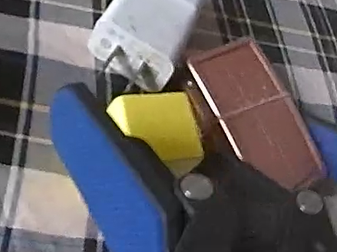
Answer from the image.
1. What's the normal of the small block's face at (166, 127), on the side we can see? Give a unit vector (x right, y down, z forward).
x=0.46, y=-0.45, z=-0.77
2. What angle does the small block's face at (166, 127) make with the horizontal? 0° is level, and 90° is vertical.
2°
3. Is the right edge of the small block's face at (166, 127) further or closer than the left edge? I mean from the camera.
further
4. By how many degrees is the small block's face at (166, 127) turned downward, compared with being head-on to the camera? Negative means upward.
-30
